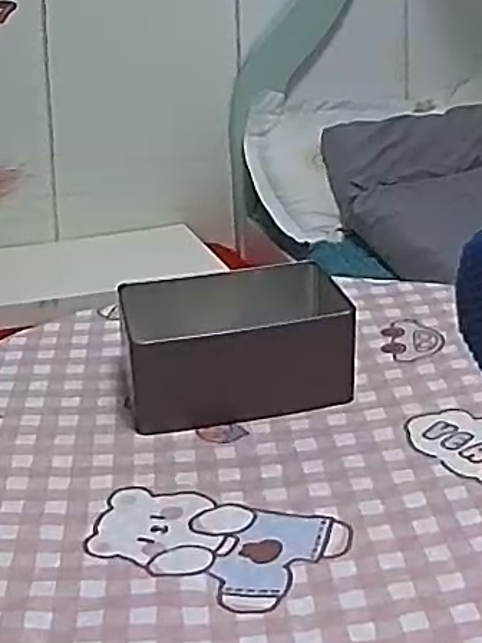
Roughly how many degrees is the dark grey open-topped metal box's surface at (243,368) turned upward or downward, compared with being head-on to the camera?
28 deg down

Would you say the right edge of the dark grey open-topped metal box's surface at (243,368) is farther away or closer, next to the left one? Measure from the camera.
farther away

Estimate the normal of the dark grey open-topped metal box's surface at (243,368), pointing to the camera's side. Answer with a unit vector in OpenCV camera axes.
x=0.20, y=0.41, z=-0.89

